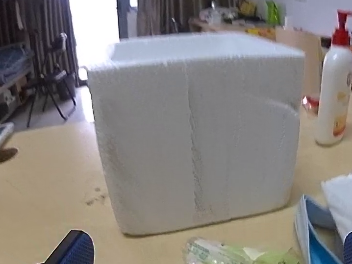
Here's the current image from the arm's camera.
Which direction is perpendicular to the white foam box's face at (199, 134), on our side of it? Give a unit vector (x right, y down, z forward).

x=0.08, y=0.40, z=-0.91

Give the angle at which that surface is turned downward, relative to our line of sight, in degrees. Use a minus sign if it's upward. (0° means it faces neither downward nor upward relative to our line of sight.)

25

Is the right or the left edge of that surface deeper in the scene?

the right edge

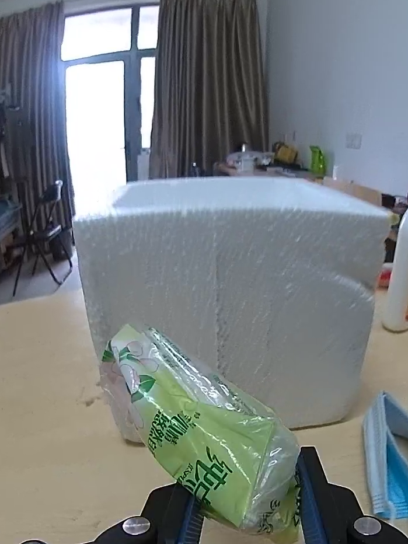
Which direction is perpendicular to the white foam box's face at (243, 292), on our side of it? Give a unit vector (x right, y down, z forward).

x=0.09, y=0.34, z=-0.93

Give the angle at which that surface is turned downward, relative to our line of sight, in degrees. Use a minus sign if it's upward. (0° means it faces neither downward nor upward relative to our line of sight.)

24

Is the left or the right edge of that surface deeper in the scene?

the right edge

